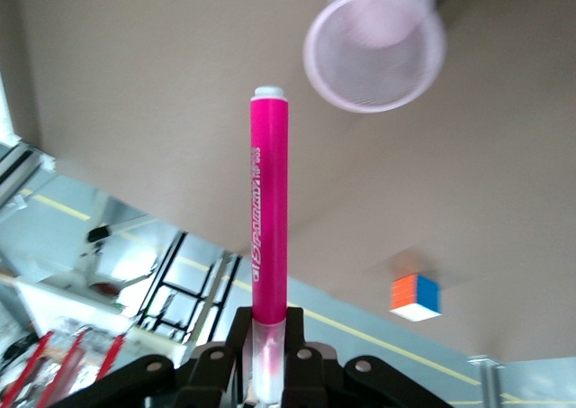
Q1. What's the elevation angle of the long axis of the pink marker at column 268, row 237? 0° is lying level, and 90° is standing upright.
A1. 42 degrees

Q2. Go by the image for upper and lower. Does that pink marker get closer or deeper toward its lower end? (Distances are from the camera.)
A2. deeper

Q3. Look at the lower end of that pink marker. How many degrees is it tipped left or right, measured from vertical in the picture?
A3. left by 1 degree

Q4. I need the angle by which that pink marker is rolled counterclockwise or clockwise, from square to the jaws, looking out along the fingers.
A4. clockwise by 2 degrees

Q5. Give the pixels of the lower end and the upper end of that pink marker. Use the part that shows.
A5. column 267, row 403 and column 270, row 86

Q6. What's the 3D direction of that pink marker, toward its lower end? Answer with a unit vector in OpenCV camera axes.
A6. (-0.02, 0.98, 0.19)

